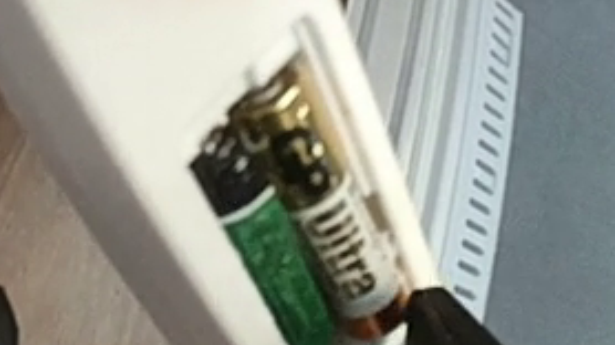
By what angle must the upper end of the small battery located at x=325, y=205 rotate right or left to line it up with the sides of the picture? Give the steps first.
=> Ends: upper x=260, y=80; lower x=391, y=331
Result: turn it 28 deg right
